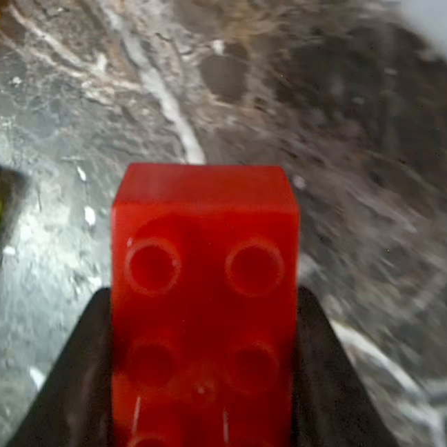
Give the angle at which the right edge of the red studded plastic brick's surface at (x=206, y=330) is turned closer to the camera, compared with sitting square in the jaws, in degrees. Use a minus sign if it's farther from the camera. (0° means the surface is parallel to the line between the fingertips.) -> 2
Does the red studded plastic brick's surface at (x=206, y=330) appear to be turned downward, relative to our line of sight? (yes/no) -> Yes.
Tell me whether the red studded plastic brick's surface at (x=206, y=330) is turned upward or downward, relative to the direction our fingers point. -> Upward.
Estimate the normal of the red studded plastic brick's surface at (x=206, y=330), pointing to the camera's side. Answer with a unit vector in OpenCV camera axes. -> [0.02, 0.35, -0.94]
